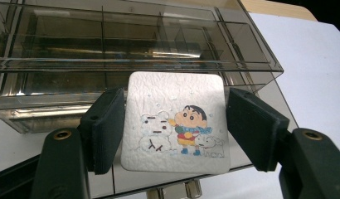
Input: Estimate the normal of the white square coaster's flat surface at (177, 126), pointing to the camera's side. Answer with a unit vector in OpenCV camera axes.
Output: [0.09, -0.29, -0.95]
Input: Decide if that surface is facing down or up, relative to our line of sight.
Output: Up
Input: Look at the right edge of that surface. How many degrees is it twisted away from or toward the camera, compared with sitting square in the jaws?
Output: 4° away
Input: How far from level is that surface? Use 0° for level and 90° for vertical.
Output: 16°
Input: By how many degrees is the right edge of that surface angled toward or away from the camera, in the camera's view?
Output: 8° away
